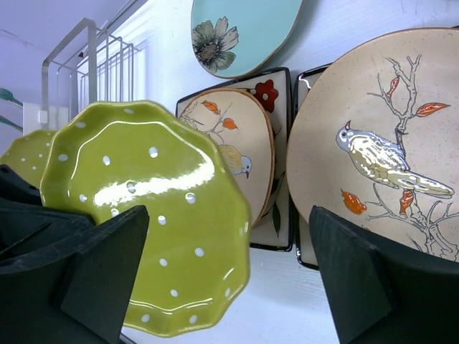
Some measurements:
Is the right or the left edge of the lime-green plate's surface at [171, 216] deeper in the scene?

the left edge

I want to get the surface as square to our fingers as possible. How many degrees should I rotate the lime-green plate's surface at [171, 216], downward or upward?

turn it 38 deg downward

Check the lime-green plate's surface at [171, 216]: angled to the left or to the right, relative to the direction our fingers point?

to the left

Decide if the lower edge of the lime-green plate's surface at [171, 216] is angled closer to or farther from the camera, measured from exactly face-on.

farther from the camera

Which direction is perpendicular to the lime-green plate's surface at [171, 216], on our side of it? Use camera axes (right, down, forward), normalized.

(-0.34, 0.18, -0.92)

